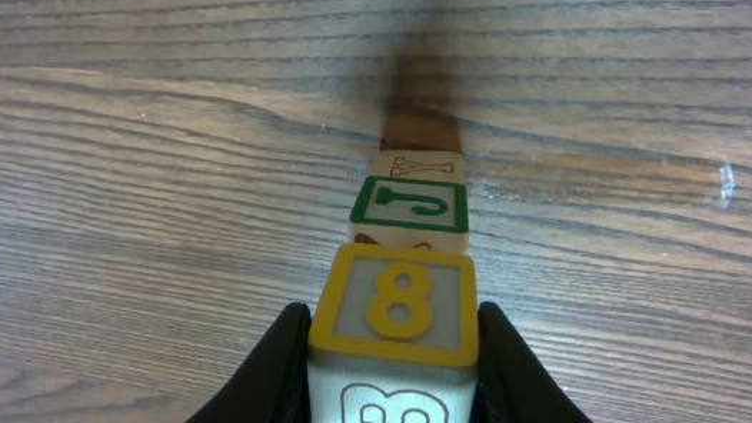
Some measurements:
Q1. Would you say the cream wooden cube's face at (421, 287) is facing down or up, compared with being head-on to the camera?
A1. Up

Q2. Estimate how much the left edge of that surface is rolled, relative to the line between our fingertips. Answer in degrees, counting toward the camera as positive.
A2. 1

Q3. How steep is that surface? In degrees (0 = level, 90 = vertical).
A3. 76 deg

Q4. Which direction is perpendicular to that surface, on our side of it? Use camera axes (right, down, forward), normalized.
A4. (0.03, -0.75, -0.66)

